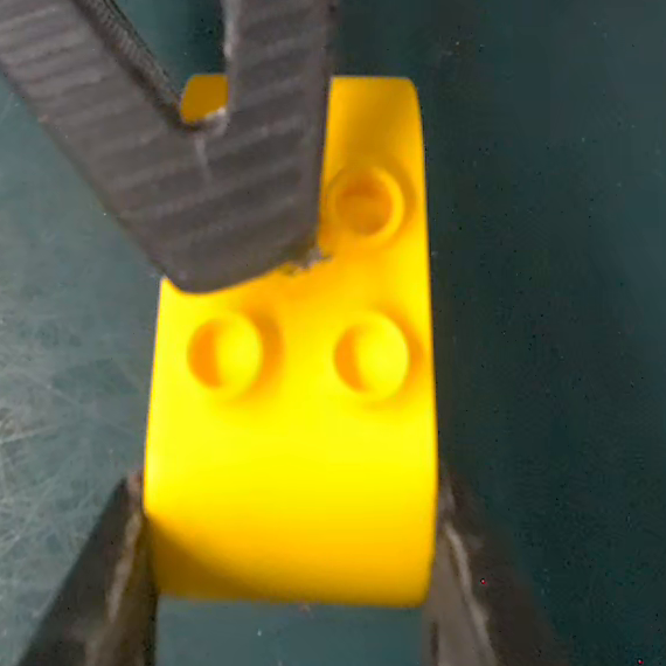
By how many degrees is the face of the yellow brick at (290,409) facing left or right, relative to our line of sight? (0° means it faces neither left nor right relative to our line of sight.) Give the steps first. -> Normal (right, down, forward): (0.05, 0.02, -1.00)
Result: 0 degrees.
